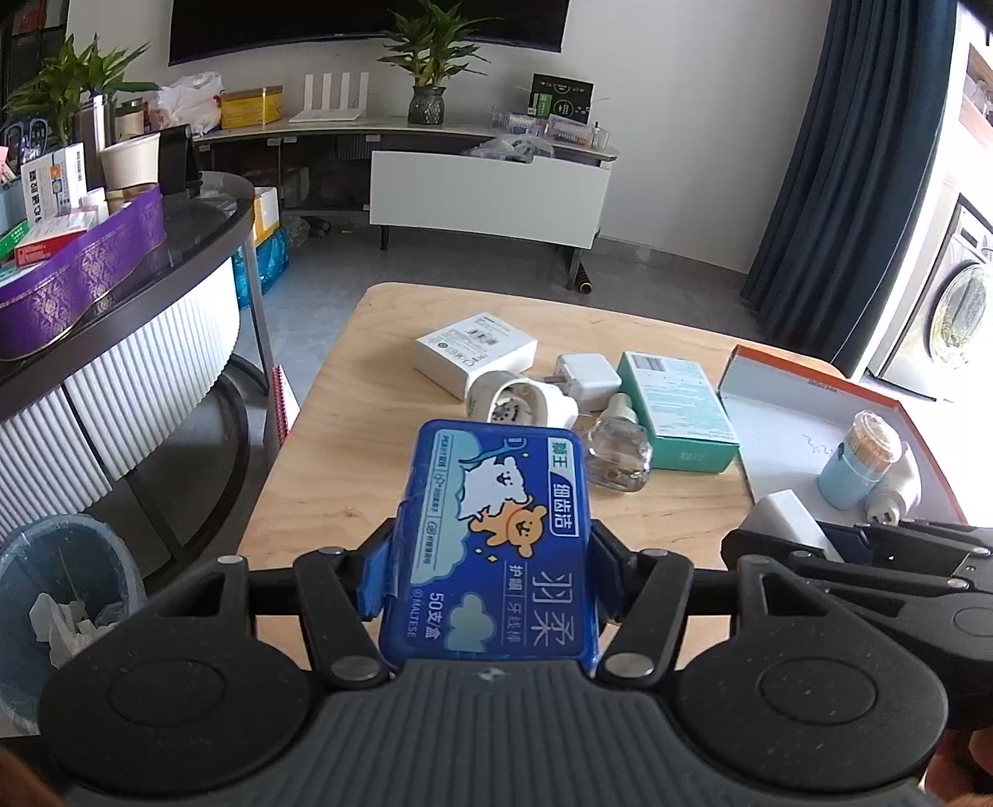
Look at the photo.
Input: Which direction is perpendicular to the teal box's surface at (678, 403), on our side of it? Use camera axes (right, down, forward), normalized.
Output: x=0.13, y=-0.76, z=-0.64
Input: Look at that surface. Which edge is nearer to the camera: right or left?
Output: Left
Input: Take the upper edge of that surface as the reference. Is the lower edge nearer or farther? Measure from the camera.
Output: Nearer
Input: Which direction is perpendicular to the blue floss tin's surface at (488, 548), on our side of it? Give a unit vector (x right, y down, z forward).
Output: x=0.08, y=-0.71, z=-0.71
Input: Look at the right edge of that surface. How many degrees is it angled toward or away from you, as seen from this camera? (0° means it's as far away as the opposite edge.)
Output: Away by 4 degrees
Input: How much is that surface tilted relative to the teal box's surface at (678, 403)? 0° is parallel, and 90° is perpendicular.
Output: 6 degrees
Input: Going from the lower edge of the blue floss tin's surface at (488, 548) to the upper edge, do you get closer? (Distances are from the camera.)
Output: No
